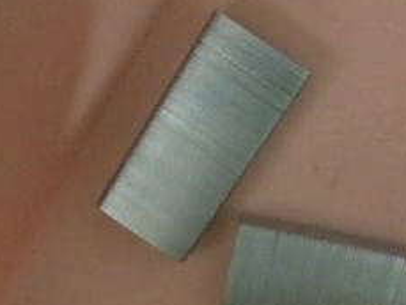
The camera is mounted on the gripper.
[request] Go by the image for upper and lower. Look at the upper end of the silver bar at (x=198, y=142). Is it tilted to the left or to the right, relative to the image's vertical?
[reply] Right
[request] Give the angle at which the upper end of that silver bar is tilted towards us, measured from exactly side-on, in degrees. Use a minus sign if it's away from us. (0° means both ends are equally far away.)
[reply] 4
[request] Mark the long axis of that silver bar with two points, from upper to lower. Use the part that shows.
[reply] (x=259, y=37) and (x=141, y=238)
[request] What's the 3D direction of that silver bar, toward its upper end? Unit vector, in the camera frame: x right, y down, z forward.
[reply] (0.51, -0.86, -0.08)
